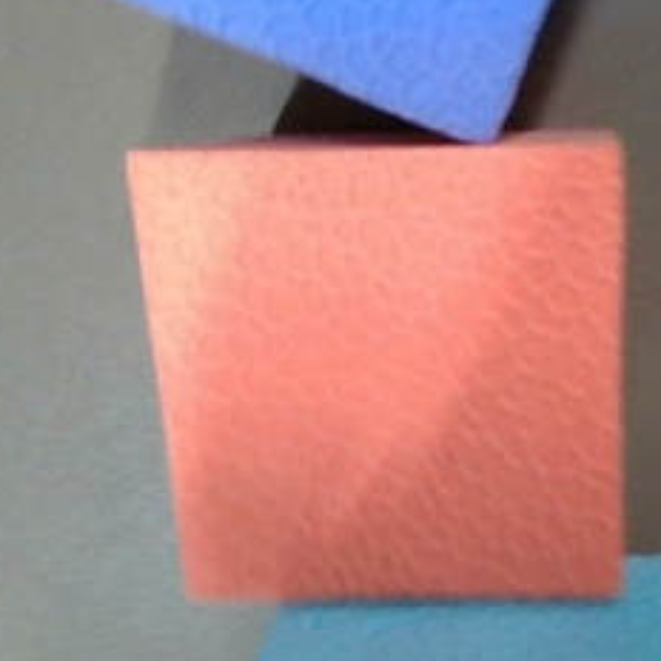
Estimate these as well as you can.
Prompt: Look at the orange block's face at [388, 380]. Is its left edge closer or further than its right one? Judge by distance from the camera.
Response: Further

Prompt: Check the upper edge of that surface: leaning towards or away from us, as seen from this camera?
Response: Towards us

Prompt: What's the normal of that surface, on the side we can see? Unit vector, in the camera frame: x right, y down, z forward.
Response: (-0.19, 0.26, -0.95)

